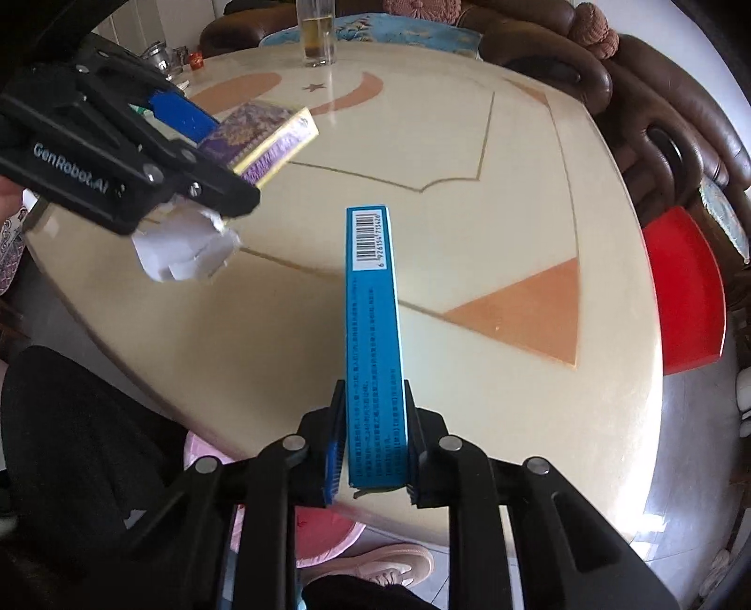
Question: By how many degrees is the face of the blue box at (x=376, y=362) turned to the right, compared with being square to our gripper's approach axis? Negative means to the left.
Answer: -4

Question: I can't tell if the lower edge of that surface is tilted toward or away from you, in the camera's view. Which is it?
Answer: Toward

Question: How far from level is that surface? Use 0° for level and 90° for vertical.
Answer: 4°

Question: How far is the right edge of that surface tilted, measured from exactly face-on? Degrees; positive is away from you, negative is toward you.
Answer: -2

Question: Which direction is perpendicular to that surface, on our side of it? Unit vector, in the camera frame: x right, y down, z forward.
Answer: [-0.04, -0.47, -0.88]

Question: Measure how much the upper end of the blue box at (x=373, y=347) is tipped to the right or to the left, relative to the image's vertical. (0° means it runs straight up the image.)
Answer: Left by 3°

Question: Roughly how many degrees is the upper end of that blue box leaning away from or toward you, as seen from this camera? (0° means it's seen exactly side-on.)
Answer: Away by 25°

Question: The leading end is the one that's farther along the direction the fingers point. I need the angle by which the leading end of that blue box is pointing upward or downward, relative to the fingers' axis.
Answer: Up by 50°

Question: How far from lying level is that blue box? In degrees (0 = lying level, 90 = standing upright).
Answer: 2°

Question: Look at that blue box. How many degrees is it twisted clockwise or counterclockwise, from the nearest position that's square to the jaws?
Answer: CCW by 3°

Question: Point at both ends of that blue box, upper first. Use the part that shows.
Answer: (x=367, y=206) and (x=380, y=488)

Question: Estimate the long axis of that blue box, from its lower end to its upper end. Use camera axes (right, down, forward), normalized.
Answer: [-0.05, -0.88, 0.47]

